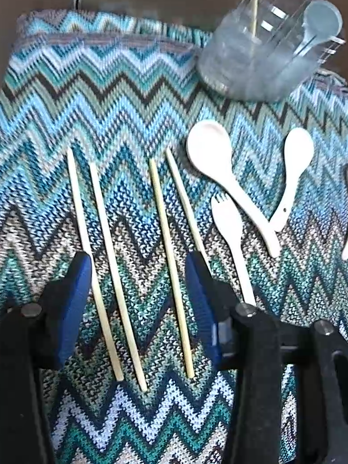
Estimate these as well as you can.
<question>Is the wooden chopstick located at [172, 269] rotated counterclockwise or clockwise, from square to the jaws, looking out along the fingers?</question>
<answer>CCW</answer>
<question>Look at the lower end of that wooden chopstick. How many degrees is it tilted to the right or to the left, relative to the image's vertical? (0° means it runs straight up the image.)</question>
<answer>10° right</answer>
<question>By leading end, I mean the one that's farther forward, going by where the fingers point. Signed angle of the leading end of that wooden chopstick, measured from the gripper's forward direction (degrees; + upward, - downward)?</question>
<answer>56</answer>
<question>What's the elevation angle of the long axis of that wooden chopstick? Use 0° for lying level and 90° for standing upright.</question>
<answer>1°</answer>
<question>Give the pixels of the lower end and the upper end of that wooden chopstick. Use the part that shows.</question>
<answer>[191, 378] and [151, 158]</answer>
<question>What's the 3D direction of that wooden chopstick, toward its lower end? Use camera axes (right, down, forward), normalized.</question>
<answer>[0.19, 0.97, -0.12]</answer>
